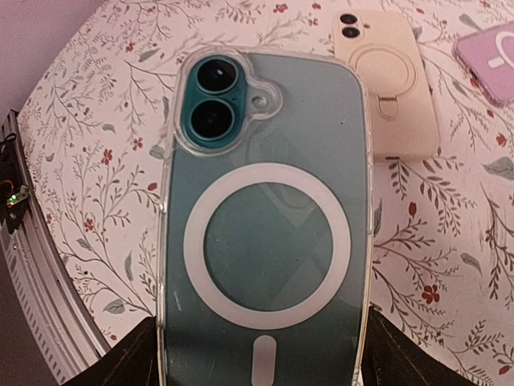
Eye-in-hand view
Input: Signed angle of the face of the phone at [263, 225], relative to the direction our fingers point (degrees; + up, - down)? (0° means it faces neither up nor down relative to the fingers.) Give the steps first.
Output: Normal (right, down, forward): (0.04, -0.14, -0.99)
Fingers: (0.00, -0.43, 0.90)
Result: 33
